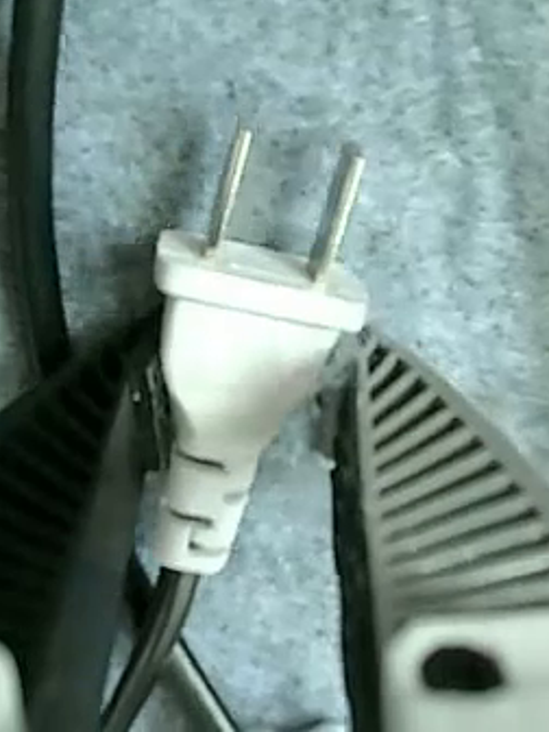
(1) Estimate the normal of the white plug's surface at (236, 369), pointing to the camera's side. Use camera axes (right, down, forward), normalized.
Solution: [0.02, 0.46, -0.89]
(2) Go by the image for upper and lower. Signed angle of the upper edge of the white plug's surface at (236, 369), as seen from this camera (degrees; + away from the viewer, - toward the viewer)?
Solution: -27
